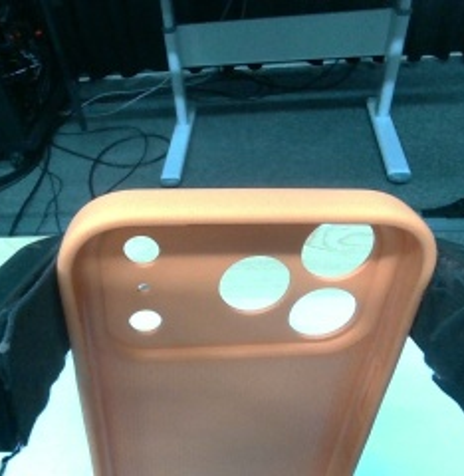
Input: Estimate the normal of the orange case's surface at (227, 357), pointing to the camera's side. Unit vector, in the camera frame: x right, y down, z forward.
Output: [0.11, 0.43, -0.90]
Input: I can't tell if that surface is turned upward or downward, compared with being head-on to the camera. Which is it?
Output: down
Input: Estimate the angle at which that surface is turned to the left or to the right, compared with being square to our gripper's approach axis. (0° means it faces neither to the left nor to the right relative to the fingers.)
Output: 2° right
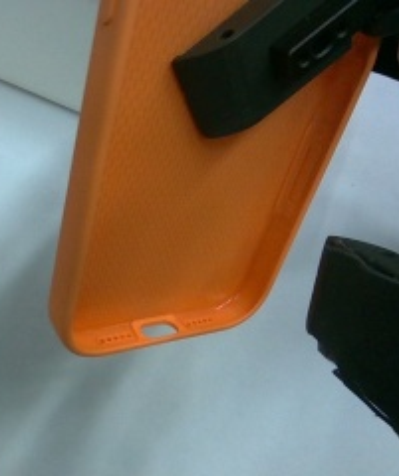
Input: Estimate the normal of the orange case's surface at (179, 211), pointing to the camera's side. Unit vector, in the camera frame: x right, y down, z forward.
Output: [0.61, 0.48, -0.64]
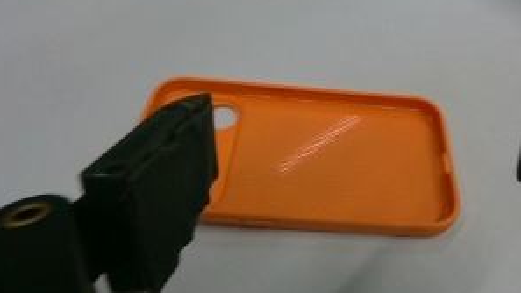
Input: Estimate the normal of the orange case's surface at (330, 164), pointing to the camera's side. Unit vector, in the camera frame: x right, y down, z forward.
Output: [-0.08, -0.53, -0.85]
